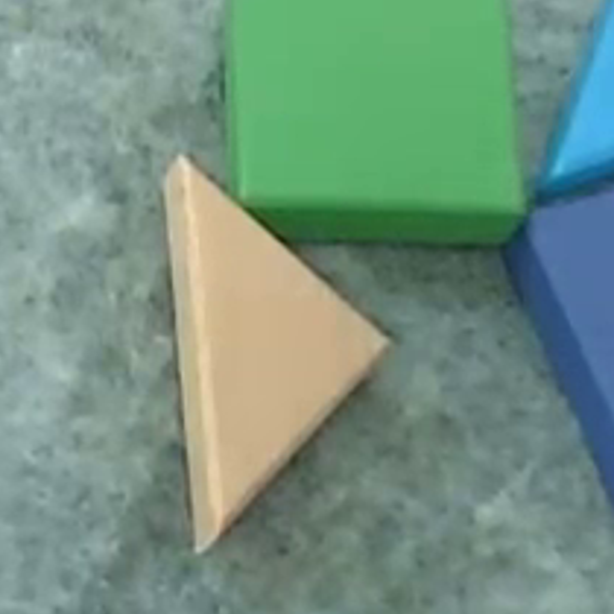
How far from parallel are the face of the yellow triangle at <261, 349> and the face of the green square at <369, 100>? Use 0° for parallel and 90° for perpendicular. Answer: 5°.
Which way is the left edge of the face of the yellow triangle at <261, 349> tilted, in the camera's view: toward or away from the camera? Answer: Toward.
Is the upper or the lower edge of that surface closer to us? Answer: Lower.
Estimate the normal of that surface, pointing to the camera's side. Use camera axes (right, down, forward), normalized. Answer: [0.29, -0.41, -0.86]
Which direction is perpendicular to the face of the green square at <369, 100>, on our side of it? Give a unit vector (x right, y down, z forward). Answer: [0.21, -0.43, -0.88]
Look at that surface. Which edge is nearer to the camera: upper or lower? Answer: Lower.
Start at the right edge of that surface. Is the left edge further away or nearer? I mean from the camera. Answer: Nearer.
